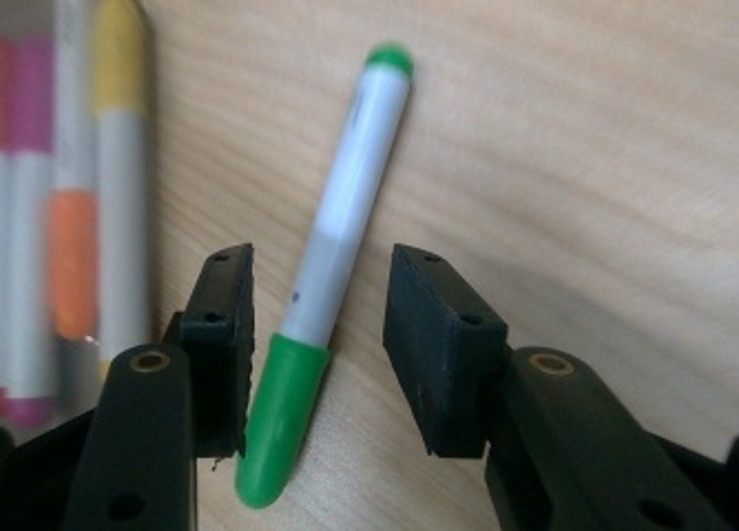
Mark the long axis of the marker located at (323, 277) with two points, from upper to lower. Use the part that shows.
(395, 46) and (250, 506)
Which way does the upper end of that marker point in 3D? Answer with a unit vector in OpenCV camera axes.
(0.29, -0.95, 0.10)
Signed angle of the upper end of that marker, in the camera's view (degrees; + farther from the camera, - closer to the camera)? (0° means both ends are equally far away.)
4
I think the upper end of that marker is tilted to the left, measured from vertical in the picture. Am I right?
No
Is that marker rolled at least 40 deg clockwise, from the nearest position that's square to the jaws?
No
